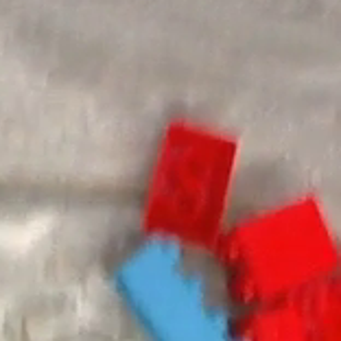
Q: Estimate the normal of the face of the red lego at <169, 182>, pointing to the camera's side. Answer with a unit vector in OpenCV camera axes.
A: x=0.16, y=-0.16, z=-0.97
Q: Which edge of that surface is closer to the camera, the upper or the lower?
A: lower
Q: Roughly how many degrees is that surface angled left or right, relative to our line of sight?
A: 9° right
